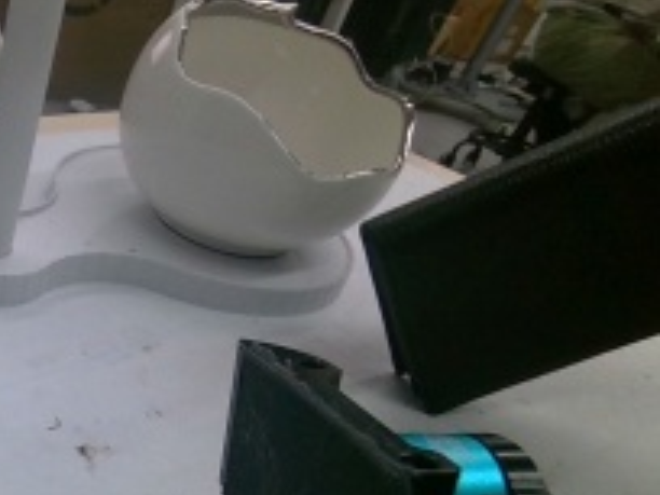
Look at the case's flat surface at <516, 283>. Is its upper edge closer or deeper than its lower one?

Closer.

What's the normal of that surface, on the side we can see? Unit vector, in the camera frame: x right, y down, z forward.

(0.07, 0.23, -0.97)

